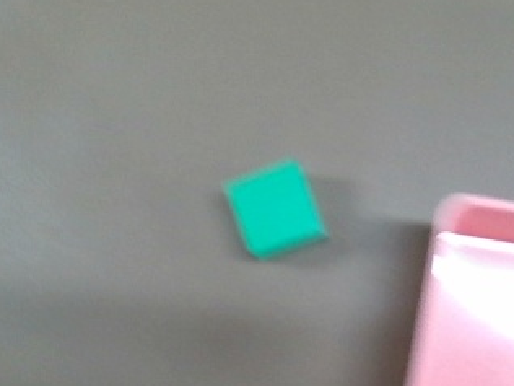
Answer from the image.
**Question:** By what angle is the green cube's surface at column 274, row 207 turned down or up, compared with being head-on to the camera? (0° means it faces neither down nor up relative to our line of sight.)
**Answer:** 4 degrees up

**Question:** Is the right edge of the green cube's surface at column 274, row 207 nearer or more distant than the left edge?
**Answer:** Nearer

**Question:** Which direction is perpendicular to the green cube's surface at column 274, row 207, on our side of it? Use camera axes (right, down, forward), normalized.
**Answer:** (-0.16, -0.09, -0.98)

